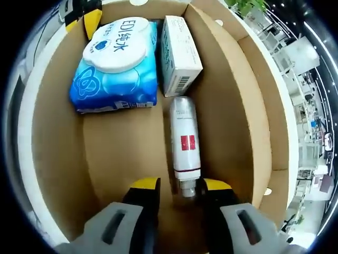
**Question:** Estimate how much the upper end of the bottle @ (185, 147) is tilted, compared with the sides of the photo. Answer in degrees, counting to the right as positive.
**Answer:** -3

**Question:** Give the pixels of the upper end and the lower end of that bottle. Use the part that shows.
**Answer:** (182, 96) and (188, 197)

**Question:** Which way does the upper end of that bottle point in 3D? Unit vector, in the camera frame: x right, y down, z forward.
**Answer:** x=-0.05, y=-0.99, z=0.11

